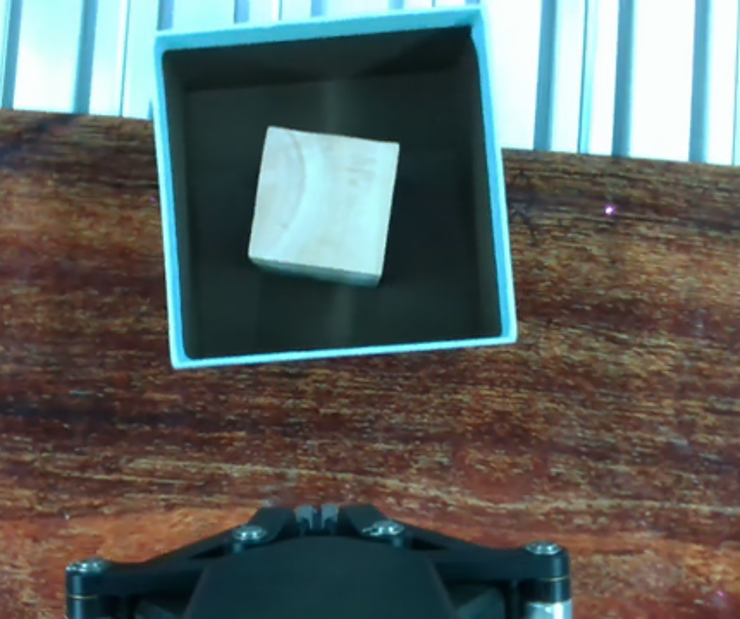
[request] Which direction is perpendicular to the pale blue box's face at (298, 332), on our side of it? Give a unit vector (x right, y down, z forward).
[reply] [0.06, -0.05, -1.00]
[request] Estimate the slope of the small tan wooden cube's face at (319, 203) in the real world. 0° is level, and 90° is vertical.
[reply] 1 deg
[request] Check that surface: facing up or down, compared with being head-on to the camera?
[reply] up
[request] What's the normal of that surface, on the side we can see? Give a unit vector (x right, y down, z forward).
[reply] [0.04, -0.08, -1.00]
